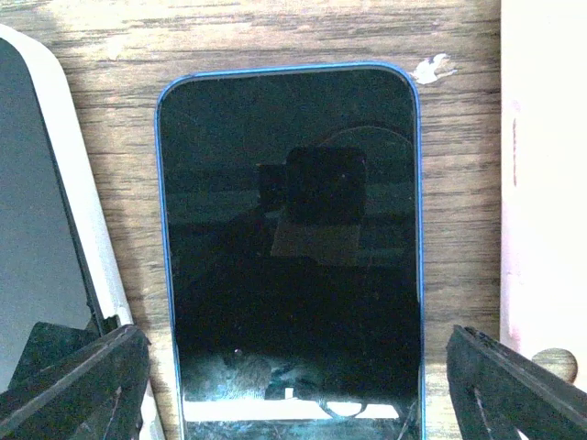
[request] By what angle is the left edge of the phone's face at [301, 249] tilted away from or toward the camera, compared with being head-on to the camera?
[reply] 2° away.
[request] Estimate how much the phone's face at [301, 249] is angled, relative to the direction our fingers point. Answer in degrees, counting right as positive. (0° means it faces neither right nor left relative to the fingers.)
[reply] -3
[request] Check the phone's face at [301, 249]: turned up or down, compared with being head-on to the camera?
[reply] Down.
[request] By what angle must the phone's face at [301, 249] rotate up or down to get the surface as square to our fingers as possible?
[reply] Turn it 18° down.
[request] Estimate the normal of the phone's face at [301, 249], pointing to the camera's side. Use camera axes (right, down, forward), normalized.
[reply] [-0.05, 0.11, -0.99]
